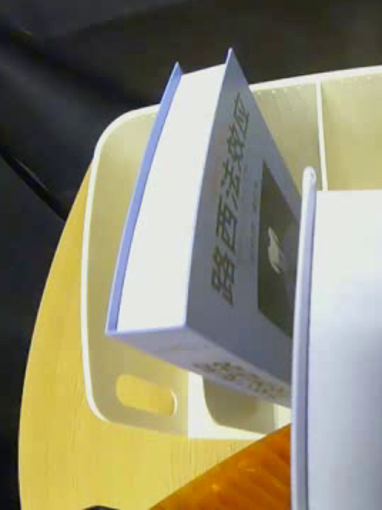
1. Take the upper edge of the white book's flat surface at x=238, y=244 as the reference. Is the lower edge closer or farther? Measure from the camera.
closer
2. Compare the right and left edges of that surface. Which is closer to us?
the left edge
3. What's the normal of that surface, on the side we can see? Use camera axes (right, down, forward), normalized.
x=0.86, y=-0.16, z=-0.48
